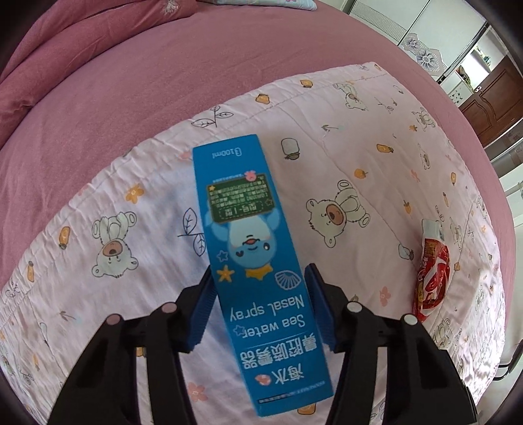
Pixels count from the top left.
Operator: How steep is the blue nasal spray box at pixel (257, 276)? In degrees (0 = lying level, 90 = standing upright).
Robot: 6 degrees
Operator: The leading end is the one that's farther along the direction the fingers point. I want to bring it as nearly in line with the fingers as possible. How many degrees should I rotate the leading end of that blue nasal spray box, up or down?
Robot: turn it down by 53 degrees
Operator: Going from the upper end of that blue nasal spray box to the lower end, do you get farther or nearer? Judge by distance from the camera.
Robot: nearer
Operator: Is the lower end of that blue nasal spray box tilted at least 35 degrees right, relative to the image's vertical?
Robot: no
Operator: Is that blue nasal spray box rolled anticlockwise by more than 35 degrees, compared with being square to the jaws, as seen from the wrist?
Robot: no
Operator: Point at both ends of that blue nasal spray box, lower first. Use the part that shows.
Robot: (295, 409) and (225, 139)
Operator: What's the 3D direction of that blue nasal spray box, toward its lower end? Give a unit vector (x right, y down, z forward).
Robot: x=0.24, y=0.89, z=-0.39
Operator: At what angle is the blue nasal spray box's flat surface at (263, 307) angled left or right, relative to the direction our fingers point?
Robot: right by 3 degrees
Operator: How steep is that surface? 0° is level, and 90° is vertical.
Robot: 7 degrees
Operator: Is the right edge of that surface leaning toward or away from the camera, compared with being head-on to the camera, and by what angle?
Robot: away from the camera by 4 degrees
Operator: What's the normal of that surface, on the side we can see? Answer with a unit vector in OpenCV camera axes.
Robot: x=0.06, y=-0.43, z=-0.90
